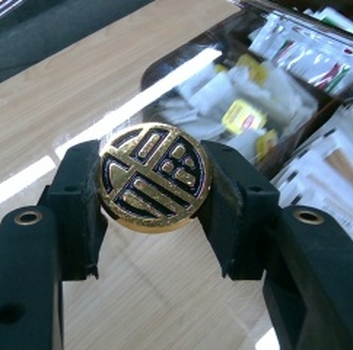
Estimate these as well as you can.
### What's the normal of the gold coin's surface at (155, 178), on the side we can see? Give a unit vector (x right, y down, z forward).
(0.13, -0.42, -0.90)

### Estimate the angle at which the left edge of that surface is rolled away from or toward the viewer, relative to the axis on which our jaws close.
Away by 1 degree

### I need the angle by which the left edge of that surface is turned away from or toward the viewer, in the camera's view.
Toward by 4 degrees

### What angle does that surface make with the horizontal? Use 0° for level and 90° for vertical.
9 degrees

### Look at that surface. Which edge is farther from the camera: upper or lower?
Upper

